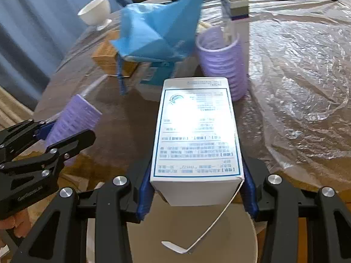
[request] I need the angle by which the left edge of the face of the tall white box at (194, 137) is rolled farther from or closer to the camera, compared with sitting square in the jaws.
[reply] 3° farther
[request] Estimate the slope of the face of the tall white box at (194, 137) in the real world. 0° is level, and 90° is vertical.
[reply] 13°
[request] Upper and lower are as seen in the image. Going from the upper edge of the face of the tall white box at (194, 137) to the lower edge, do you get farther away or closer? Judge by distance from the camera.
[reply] closer
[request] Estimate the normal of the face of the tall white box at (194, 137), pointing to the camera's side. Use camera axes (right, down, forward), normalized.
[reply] (-0.15, -0.50, -0.86)
